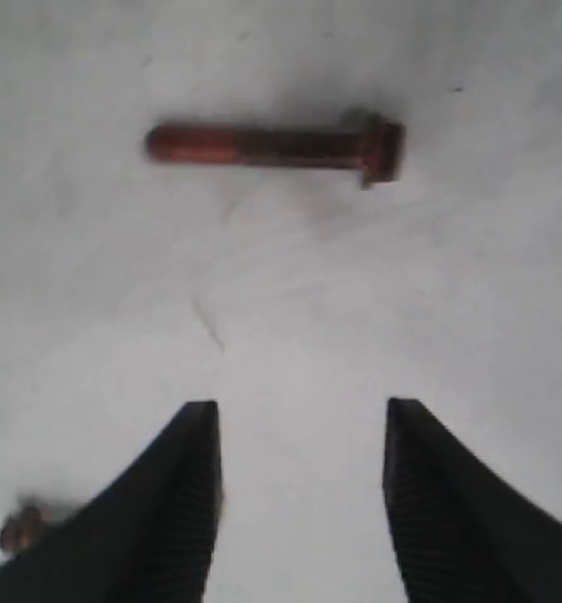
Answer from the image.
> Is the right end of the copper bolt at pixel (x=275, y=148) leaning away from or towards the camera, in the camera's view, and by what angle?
12° towards
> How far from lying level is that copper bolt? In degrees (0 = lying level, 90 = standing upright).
2°
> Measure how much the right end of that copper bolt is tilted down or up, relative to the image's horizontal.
3° down
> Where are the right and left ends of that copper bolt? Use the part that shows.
(x=402, y=155) and (x=146, y=140)
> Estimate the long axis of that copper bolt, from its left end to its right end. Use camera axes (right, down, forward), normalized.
[0.98, 0.10, -0.17]
